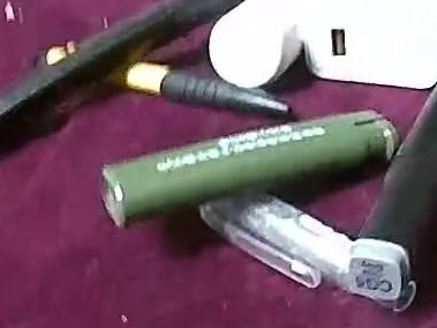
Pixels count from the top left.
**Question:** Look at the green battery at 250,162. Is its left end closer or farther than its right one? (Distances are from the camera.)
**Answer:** closer

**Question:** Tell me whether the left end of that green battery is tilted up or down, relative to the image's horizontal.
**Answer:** down

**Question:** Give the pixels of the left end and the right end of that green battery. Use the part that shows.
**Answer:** 103,199 and 398,133

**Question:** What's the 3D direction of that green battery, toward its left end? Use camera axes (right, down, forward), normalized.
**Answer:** x=-0.95, y=0.20, z=-0.24

